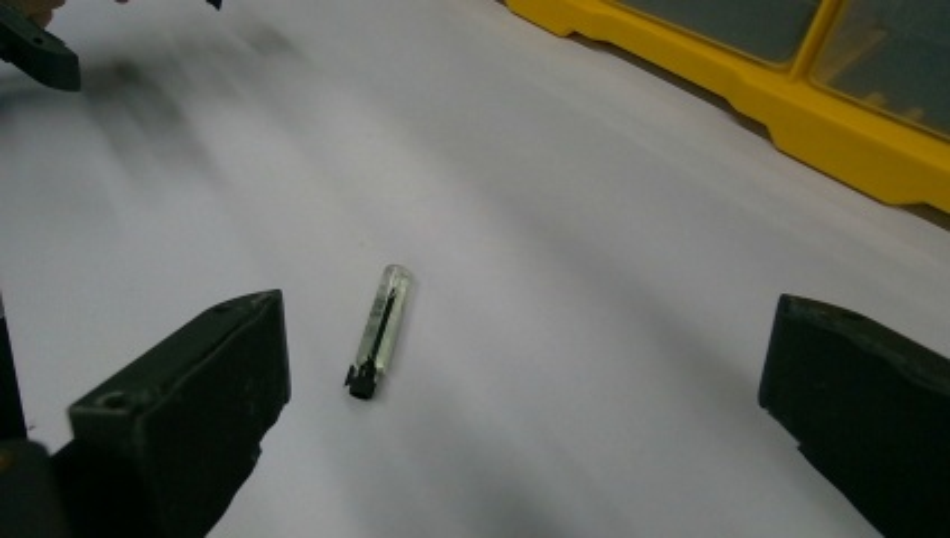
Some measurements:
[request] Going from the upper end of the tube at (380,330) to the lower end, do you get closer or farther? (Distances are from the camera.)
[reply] closer
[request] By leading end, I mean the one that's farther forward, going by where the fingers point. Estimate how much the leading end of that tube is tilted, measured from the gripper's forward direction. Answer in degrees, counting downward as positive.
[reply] -37
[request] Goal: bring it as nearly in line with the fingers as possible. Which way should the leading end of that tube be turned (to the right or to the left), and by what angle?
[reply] turn it to the left by 11 degrees
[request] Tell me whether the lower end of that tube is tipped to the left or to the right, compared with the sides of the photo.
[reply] to the left
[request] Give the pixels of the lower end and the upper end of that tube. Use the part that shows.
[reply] (360,398) and (400,265)
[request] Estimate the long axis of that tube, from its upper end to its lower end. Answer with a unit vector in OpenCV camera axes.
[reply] (-0.16, 0.81, -0.56)
